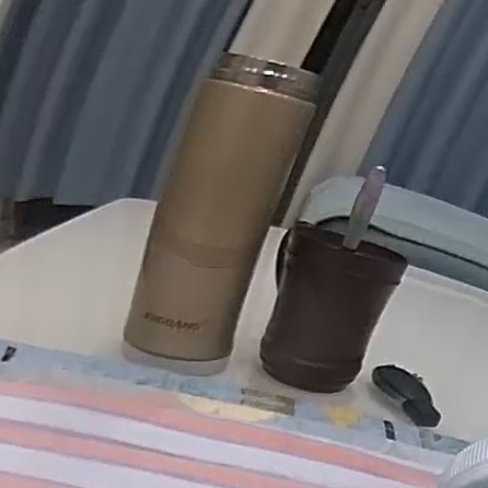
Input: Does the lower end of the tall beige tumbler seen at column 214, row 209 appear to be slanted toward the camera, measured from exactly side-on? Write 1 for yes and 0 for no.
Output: 0
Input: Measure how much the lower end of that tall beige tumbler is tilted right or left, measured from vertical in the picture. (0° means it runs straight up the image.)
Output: Left by 19 degrees.
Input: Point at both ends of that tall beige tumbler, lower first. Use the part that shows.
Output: column 169, row 363 and column 274, row 61
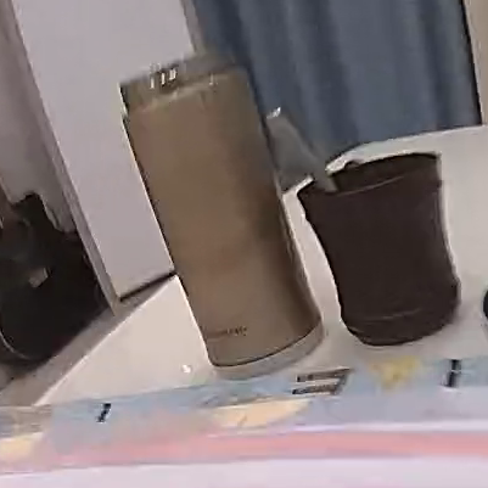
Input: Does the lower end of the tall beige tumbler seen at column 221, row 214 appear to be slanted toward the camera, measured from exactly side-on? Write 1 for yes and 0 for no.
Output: 0
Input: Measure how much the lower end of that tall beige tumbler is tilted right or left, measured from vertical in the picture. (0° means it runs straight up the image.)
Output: Right by 16 degrees.
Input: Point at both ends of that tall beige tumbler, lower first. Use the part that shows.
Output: column 268, row 369 and column 181, row 60
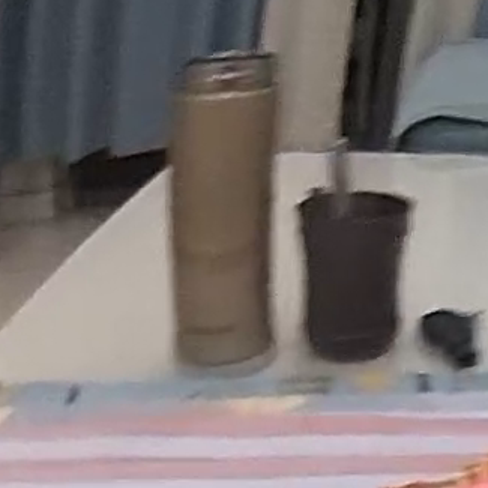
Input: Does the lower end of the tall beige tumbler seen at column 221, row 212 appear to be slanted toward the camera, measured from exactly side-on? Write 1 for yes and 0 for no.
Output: 0
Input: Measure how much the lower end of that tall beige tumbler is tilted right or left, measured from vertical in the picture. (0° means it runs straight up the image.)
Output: 0 degrees.
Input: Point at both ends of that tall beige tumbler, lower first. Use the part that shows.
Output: column 229, row 371 and column 228, row 52
